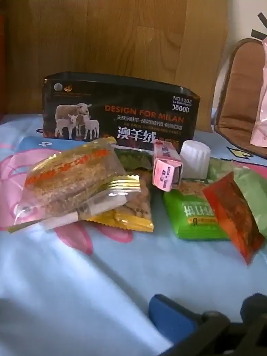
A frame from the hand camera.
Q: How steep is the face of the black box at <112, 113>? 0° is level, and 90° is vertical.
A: 89 degrees
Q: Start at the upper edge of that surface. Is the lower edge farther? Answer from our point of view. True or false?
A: true
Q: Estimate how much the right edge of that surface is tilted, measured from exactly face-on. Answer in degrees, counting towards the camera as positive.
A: 7
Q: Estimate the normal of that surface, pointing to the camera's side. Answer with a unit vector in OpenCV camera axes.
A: x=-0.07, y=0.48, z=-0.88
